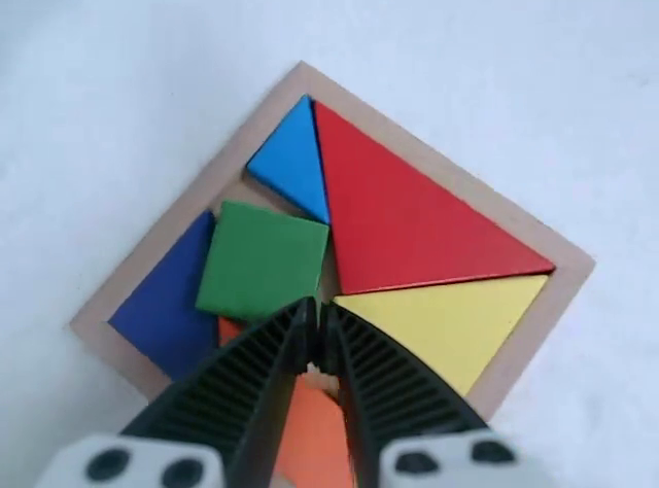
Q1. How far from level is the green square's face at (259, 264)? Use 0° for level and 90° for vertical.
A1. 1°

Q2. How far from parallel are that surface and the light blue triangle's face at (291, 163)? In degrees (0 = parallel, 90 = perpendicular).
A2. 2°

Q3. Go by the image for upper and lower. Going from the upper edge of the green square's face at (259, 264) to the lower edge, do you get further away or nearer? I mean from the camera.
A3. nearer

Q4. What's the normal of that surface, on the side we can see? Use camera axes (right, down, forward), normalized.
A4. (-0.01, -0.20, -0.98)

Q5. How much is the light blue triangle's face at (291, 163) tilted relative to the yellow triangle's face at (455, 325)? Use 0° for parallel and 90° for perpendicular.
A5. 1°

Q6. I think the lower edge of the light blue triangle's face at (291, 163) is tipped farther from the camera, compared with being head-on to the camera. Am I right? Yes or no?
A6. no

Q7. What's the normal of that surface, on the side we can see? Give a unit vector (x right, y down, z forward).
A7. (-0.01, -0.22, -0.97)

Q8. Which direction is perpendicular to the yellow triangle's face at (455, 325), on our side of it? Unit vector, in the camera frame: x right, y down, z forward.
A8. (-0.02, -0.20, -0.98)

